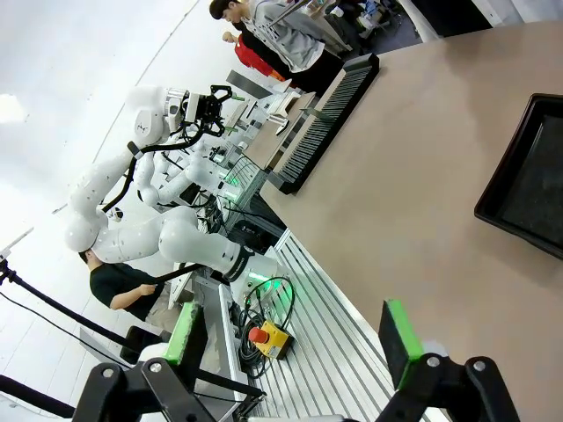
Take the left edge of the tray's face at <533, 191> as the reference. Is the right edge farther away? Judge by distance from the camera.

No

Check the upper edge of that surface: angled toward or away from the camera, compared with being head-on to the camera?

Away from the camera

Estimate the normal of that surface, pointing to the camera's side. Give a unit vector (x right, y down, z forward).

(-0.80, -0.49, -0.34)

